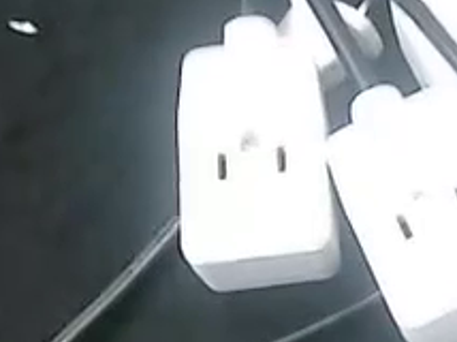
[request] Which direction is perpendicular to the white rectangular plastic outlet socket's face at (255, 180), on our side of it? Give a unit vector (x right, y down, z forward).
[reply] [-0.25, -0.52, -0.82]
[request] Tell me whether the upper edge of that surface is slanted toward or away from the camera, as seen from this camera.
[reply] Away.
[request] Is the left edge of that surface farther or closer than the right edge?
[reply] Farther.
